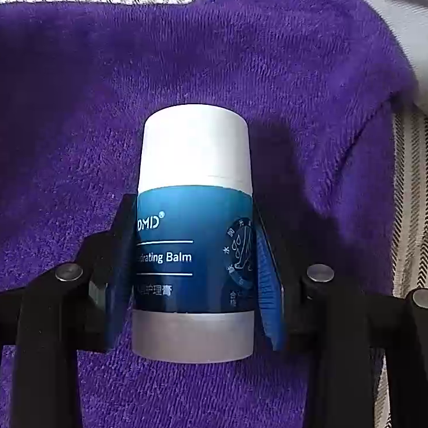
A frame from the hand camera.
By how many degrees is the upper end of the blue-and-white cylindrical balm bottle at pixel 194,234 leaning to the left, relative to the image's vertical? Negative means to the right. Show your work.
Ends: upper 199,104; lower 188,362
Result: -2
